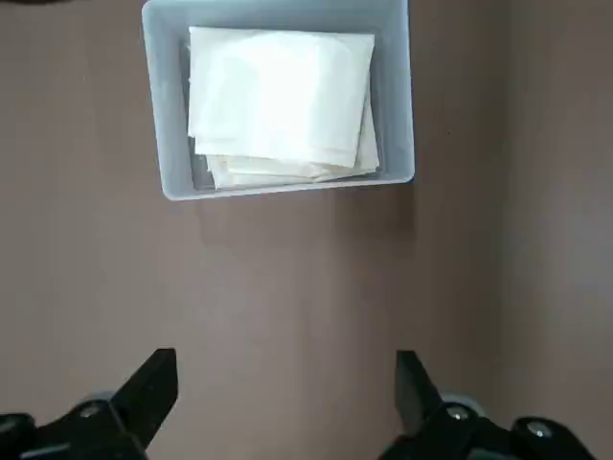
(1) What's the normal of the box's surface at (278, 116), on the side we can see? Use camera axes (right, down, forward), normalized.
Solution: (0.00, 0.07, -1.00)
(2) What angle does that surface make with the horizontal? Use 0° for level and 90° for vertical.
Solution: 1 deg
